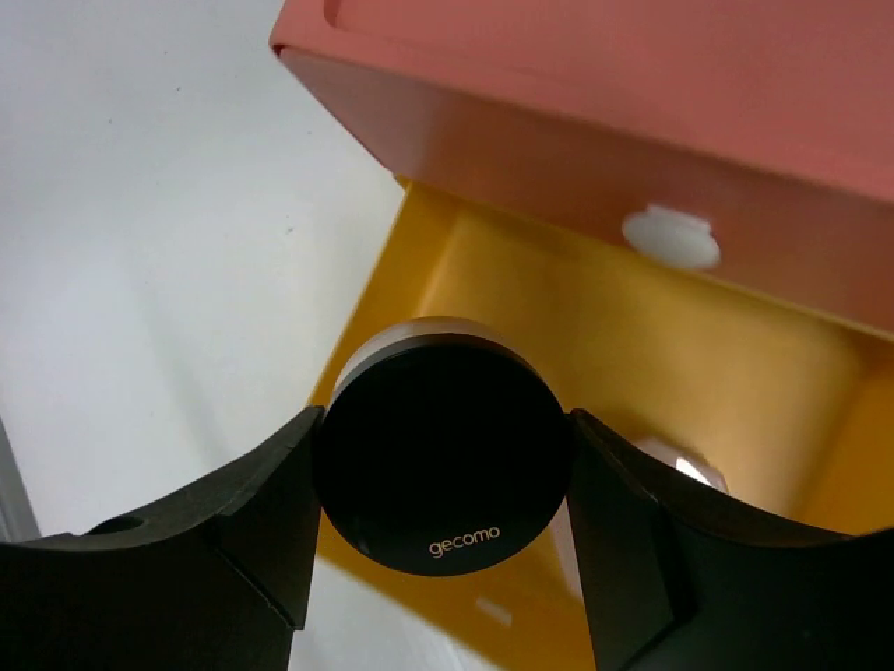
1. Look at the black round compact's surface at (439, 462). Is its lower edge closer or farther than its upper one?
Farther
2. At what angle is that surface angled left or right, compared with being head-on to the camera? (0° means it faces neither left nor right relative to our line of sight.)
Right by 4°
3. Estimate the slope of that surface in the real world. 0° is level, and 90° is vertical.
27°
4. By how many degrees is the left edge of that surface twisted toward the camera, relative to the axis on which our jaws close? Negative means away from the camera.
5
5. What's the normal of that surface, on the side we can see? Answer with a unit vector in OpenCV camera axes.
x=0.08, y=0.16, z=-0.98
